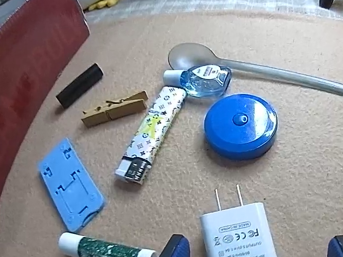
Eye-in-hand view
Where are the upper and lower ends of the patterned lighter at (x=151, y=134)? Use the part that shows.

(x=178, y=86) and (x=127, y=183)

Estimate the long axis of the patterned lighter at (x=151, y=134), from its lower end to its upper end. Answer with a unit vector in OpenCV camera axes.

[0.40, -0.80, 0.45]

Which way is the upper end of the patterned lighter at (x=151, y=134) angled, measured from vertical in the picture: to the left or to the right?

right

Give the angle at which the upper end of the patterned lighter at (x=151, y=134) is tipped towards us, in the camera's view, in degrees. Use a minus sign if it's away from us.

-25

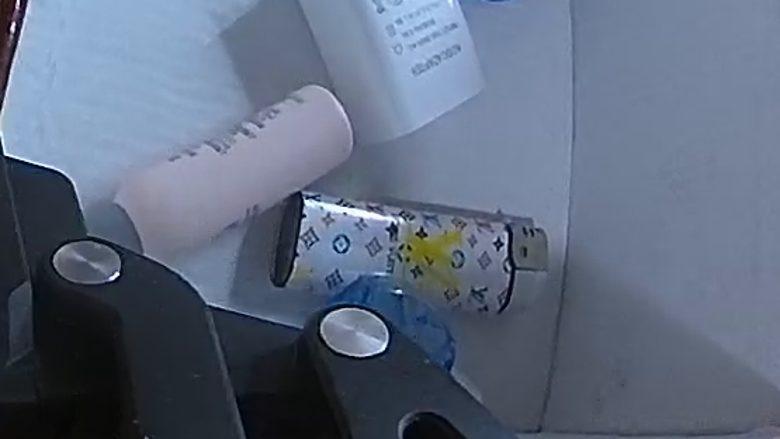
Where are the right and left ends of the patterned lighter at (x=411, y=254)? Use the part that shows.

(x=546, y=275) and (x=275, y=228)

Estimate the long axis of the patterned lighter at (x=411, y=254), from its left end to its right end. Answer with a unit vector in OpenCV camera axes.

[0.82, 0.19, 0.54]

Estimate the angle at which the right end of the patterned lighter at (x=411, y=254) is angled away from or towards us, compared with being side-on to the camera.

away by 36 degrees

